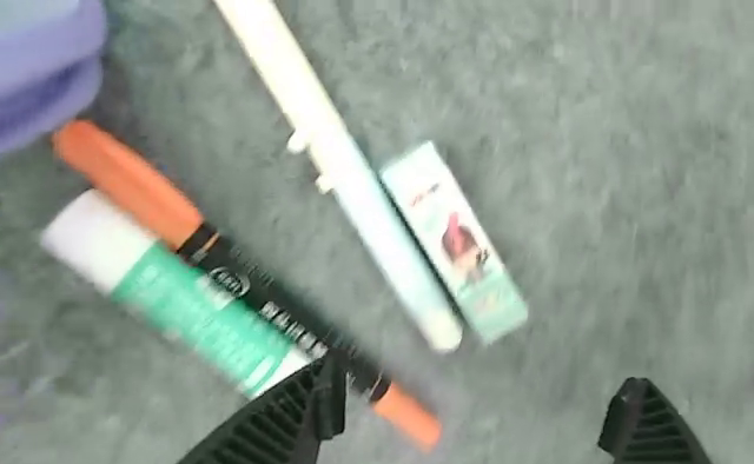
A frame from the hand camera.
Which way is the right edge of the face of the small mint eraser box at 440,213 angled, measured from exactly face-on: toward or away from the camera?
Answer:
Away from the camera.
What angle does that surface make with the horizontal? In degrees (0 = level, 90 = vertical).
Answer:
3°.
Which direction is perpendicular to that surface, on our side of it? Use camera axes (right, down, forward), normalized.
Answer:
x=0.09, y=0.14, z=-0.99
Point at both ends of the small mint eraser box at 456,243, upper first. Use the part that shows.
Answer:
404,153 and 508,333
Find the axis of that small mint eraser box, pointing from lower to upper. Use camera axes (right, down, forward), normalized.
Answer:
x=-0.52, y=-0.83, z=-0.21
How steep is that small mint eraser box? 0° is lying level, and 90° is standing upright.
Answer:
0°.
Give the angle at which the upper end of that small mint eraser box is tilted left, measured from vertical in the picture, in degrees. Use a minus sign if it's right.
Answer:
30
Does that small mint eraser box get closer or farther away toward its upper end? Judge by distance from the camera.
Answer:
Closer.
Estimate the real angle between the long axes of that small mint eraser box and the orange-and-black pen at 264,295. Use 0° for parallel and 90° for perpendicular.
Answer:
14°.
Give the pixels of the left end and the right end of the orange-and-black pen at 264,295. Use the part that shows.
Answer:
60,129 and 439,438
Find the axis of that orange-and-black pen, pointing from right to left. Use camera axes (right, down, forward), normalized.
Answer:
x=-0.69, y=-0.67, z=-0.28
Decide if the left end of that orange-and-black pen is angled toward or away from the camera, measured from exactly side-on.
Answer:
Toward the camera.
